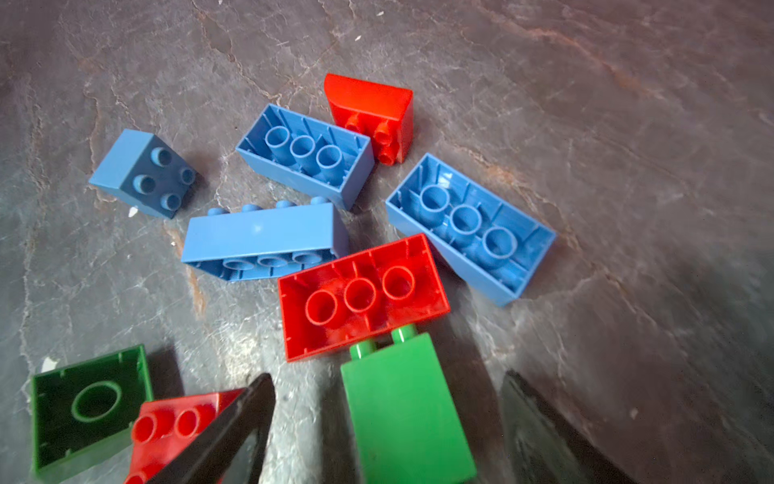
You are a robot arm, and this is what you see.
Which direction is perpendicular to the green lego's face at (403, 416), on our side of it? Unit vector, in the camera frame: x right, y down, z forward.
(-0.11, -0.35, -0.93)
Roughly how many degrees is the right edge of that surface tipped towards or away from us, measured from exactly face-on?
towards us by 3 degrees
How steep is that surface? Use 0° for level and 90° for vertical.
2 degrees
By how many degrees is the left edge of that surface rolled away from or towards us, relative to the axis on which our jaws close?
away from us by 8 degrees
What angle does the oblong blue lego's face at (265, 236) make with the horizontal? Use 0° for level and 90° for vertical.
2 degrees
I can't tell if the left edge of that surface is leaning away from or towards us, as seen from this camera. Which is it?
away from us
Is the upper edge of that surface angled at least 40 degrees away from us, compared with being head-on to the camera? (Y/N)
N
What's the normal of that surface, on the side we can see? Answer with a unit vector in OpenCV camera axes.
(-0.09, -0.34, -0.94)
